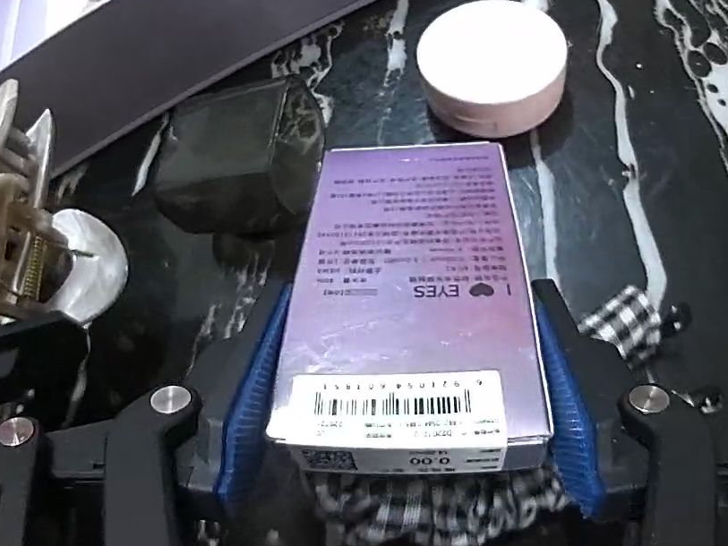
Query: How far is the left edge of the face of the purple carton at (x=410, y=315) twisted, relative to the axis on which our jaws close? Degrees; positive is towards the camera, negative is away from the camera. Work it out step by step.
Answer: Normal (right, down, forward): x=-0.12, y=-0.68, z=-0.73
Line between the fingertips: x=1.00, y=0.01, z=-0.08
Result: -4
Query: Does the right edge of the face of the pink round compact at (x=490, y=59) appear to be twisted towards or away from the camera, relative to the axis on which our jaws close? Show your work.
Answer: Normal (right, down, forward): x=-0.26, y=-0.38, z=-0.89
Line between the fingertips: x=1.00, y=0.01, z=-0.08
Result: towards the camera
